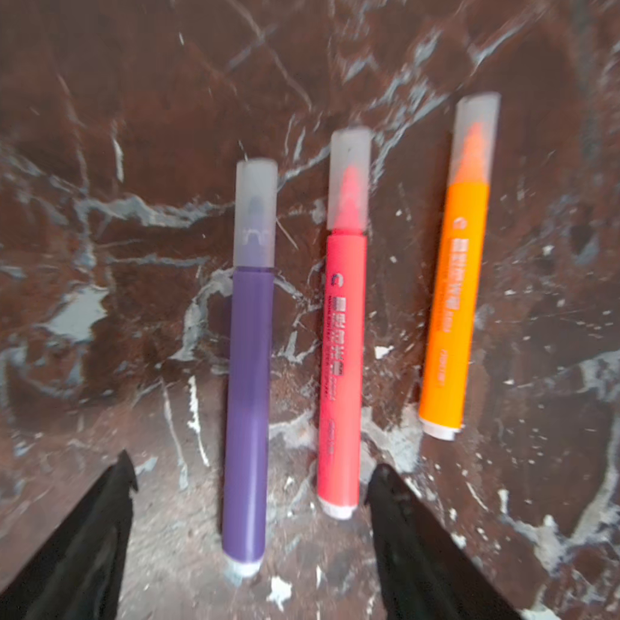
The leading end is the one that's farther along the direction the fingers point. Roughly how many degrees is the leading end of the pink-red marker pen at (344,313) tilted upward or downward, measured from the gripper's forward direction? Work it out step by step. Ends: upper (348,127); lower (339,518)
Axis, lower to upper (right, down, forward): x=0.04, y=-1.00, z=-0.08
Fingers: x=-0.14, y=-0.55, z=0.82
Result: 61 deg upward.
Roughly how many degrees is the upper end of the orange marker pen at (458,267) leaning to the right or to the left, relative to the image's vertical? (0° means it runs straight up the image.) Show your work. Ends: upper (480,93); lower (437,437)
Result: 7 deg to the right.
